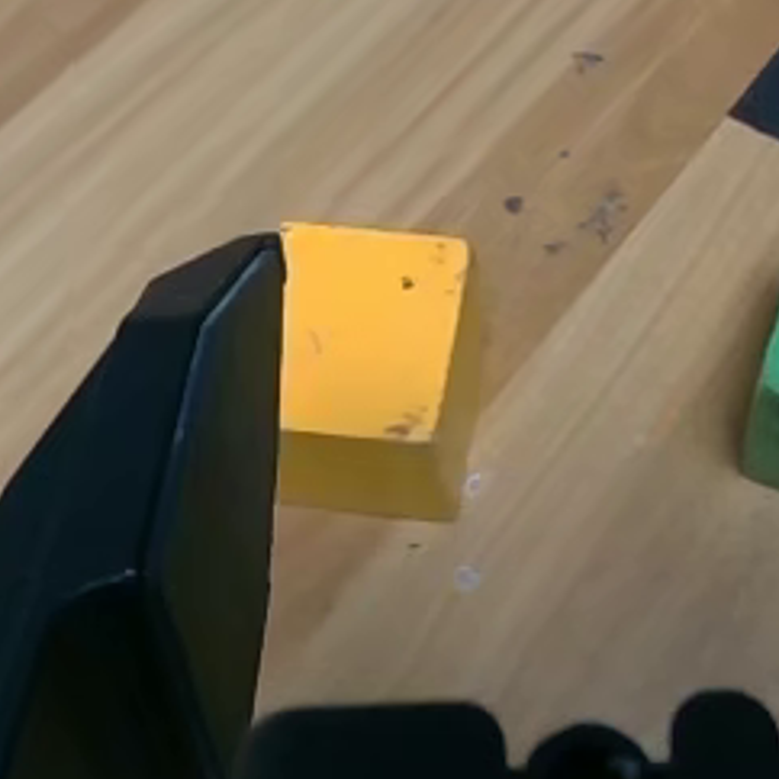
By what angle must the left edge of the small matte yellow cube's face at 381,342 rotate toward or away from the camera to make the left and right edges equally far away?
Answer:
Turn it 10° toward the camera
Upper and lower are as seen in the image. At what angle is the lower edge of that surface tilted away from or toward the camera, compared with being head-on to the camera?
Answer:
27° toward
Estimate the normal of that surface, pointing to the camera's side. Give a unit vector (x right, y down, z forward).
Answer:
[-0.14, -0.41, -0.90]
